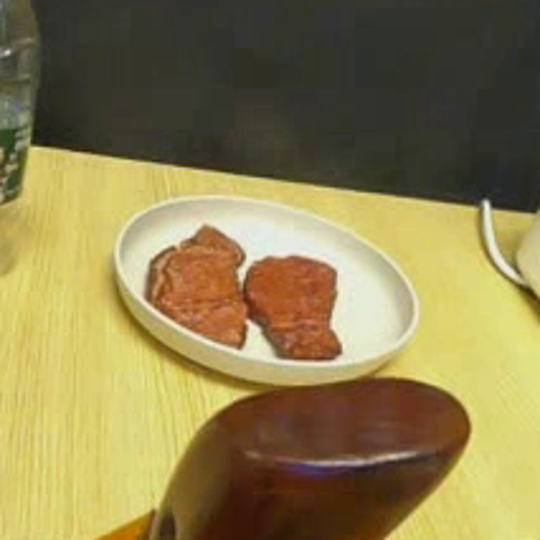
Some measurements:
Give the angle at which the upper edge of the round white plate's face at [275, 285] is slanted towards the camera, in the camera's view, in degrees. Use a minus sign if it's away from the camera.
-54
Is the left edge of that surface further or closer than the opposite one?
Closer
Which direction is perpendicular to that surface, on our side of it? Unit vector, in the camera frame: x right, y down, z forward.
[0.26, -0.79, -0.55]
